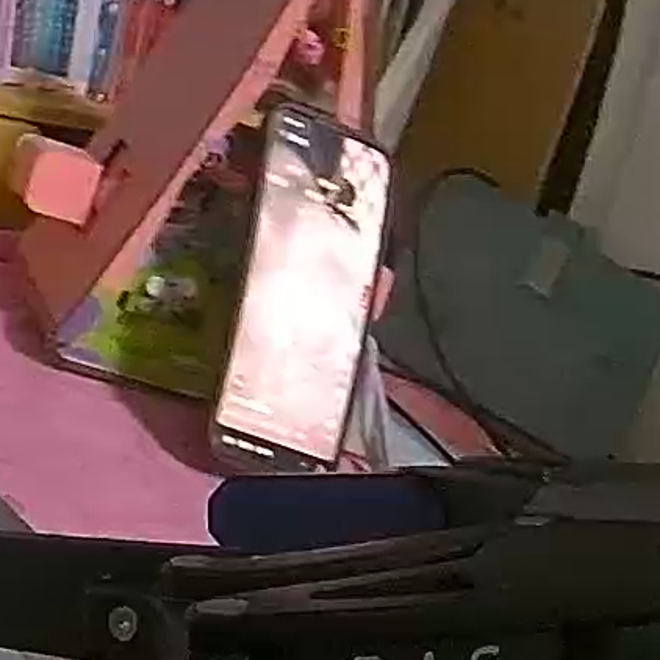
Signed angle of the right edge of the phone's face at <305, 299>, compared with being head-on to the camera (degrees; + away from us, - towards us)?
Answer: 32
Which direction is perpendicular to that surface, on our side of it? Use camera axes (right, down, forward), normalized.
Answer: [0.56, 0.00, -0.83]
